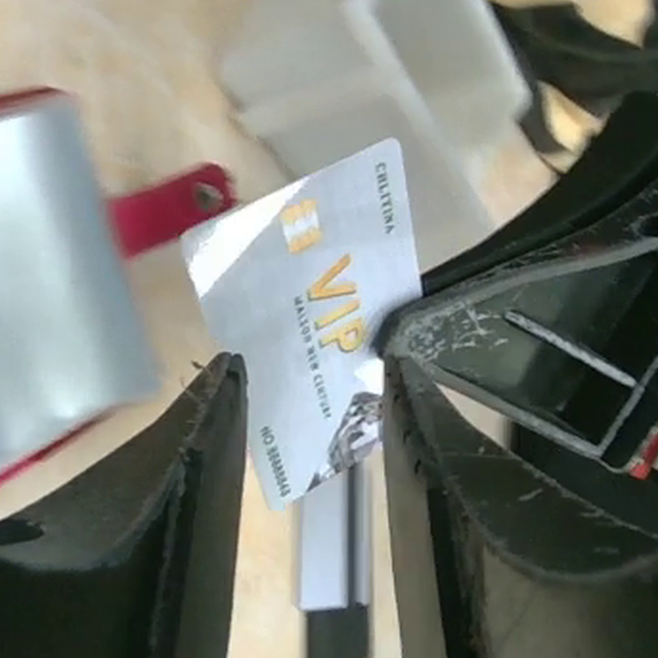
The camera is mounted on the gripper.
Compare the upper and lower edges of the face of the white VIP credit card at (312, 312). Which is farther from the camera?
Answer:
the lower edge
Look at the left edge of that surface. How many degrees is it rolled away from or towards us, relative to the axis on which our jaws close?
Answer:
towards us by 35°
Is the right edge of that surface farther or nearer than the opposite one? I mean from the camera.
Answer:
farther
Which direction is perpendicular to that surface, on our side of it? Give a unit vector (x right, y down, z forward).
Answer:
(0.58, 0.44, -0.69)
